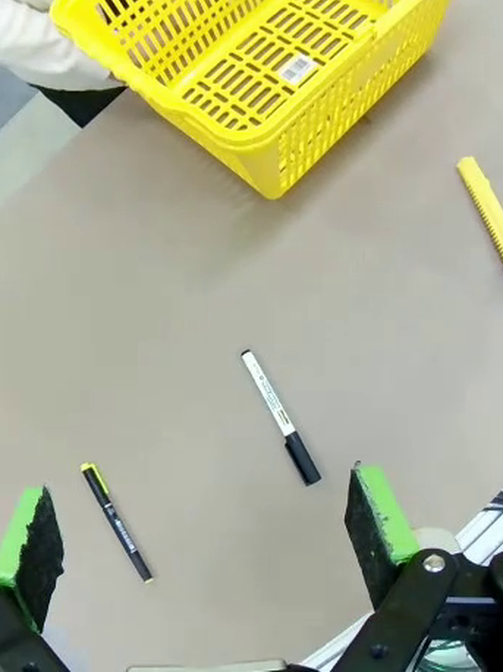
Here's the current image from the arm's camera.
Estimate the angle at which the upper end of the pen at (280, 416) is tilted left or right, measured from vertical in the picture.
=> left by 27°
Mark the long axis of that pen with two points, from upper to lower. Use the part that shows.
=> (246, 350) and (314, 482)
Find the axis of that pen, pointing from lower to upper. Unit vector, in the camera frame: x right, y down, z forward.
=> [-0.46, -0.85, 0.25]
